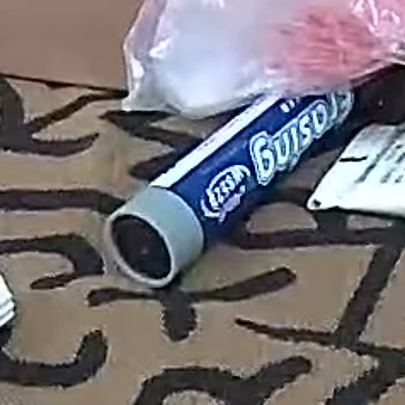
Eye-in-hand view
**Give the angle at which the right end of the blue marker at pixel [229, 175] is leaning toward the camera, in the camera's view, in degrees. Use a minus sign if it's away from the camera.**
-40

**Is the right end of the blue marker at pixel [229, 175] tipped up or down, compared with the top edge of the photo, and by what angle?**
up by 39 degrees

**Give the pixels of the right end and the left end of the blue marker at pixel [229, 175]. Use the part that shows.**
[344, 84] and [114, 268]

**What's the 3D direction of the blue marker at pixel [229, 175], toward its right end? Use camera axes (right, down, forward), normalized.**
(0.62, -0.50, 0.61)

